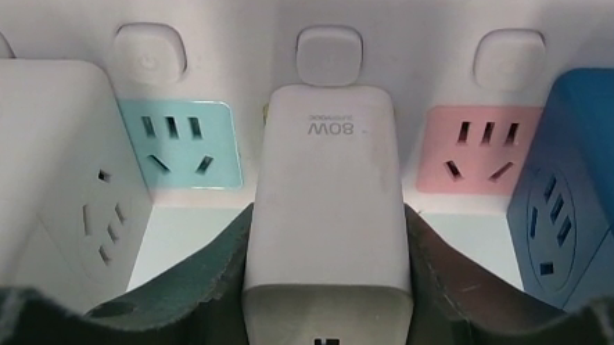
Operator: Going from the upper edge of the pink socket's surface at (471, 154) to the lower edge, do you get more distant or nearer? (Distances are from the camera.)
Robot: More distant
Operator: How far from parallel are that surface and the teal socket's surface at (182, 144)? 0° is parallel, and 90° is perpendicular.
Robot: 1°
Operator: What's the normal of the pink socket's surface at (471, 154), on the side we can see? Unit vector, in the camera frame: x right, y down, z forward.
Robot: (-0.07, 0.73, -0.67)
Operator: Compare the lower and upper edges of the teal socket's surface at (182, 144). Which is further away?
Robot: Lower
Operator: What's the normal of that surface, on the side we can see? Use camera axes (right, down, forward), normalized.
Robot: (-0.06, 0.73, -0.68)
